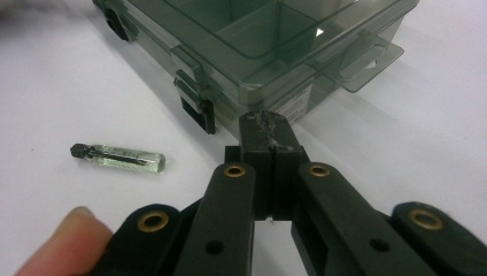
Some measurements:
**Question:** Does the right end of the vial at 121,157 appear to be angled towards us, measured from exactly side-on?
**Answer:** Yes

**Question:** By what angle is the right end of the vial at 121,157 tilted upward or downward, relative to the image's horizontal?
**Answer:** Down by 8 degrees

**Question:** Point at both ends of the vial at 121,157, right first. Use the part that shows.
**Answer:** 165,164 and 70,150

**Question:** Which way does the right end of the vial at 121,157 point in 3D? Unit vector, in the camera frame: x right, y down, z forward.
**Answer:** [0.98, 0.12, -0.13]

